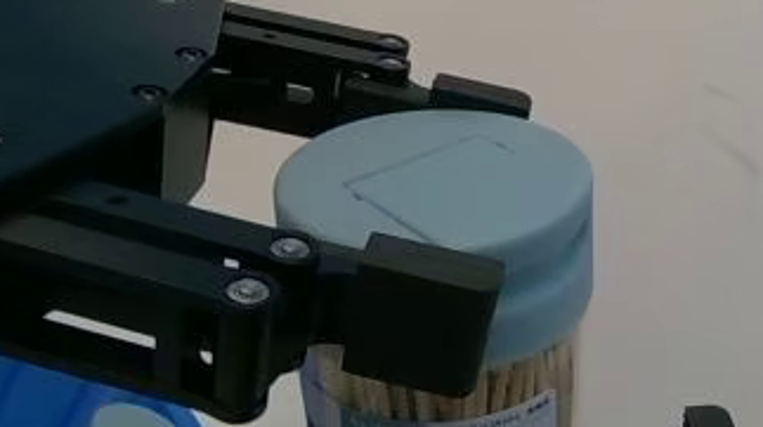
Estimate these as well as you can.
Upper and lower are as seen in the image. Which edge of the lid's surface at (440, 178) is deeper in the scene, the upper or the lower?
upper
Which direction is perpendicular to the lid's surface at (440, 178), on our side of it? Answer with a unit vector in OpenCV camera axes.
(-0.02, -0.85, -0.53)
